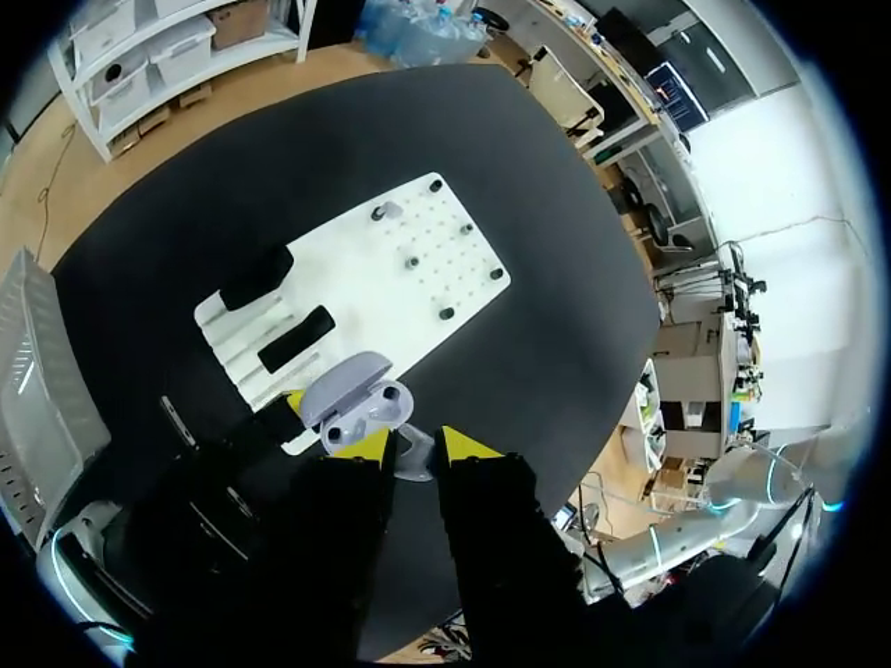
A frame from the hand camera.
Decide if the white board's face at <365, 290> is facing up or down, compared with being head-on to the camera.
up
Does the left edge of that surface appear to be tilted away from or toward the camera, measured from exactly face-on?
toward the camera
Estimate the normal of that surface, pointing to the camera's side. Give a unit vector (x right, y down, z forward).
(0.45, -0.09, -0.89)
